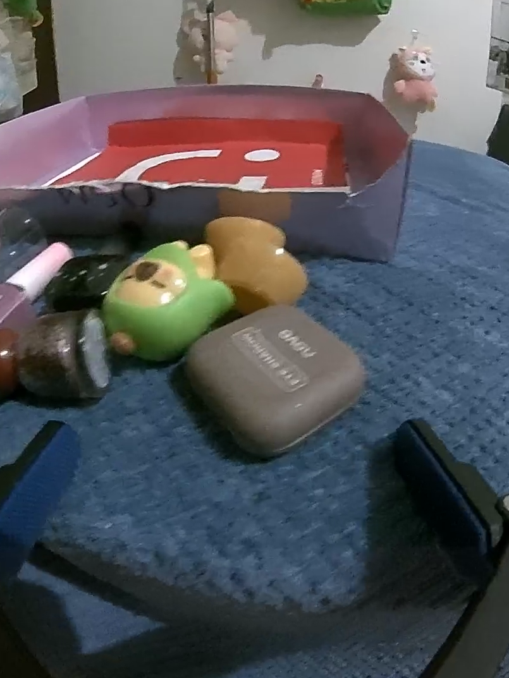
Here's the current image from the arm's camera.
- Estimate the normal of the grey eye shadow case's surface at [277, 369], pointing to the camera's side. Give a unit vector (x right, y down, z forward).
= (0.00, -0.72, -0.69)
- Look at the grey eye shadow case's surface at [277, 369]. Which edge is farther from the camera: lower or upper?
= Upper.
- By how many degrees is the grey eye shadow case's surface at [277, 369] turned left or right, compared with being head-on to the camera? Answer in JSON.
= {"direction": "right", "degrees": 3}
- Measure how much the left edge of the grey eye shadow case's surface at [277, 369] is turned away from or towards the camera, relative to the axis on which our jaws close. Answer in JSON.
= {"direction": "away", "degrees": 2}
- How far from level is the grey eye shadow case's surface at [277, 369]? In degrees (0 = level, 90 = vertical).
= 1 degree.
